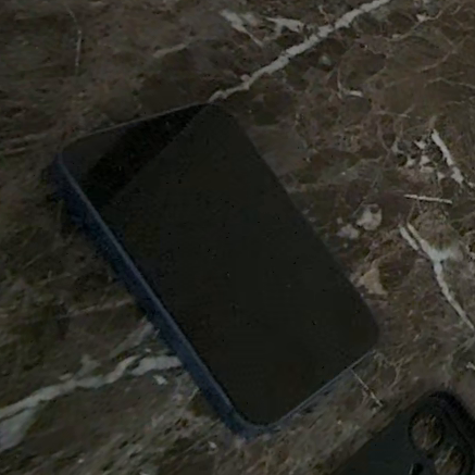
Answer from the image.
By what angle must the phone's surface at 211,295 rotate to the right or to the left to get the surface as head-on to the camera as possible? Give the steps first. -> Normal (right, down, forward): x=0.41, y=-0.46, z=-0.79
Result: turn it 26 degrees left
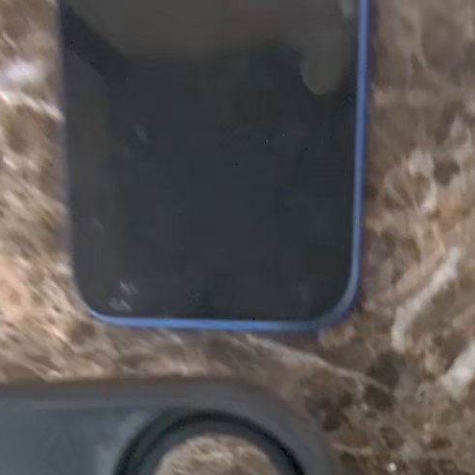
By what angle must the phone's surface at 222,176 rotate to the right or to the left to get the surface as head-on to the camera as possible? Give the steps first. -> Normal (right, down, forward): x=-0.34, y=-0.24, z=-0.91
Result: turn it 22 degrees right
